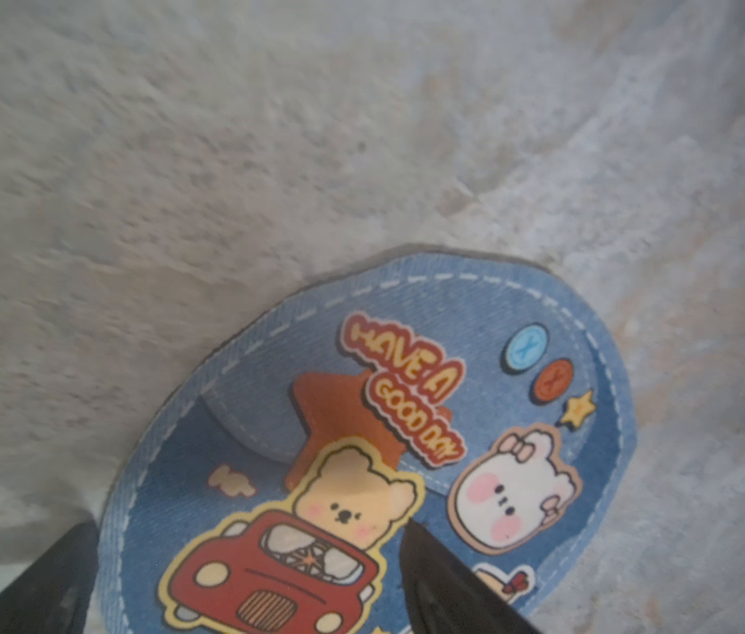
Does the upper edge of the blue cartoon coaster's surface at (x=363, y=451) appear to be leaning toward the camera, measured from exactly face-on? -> Yes
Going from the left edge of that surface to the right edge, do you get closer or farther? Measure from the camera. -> Farther
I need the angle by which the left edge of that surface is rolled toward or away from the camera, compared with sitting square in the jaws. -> 11° toward the camera
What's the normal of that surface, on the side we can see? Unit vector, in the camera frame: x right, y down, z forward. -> [0.48, 0.31, -0.82]
